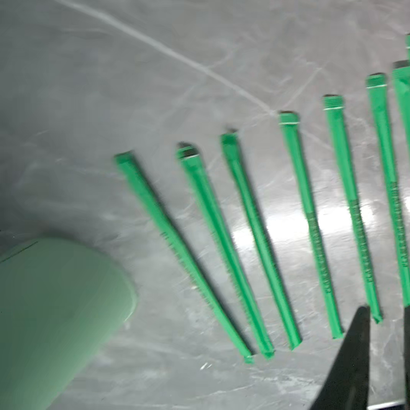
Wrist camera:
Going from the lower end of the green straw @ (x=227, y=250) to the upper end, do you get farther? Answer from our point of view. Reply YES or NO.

NO

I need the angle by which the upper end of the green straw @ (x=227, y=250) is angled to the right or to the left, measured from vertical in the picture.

22° left

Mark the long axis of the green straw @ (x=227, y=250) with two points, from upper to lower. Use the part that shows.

(x=184, y=144) and (x=271, y=356)

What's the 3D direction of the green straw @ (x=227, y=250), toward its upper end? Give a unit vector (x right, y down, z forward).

[-0.34, -0.87, -0.34]

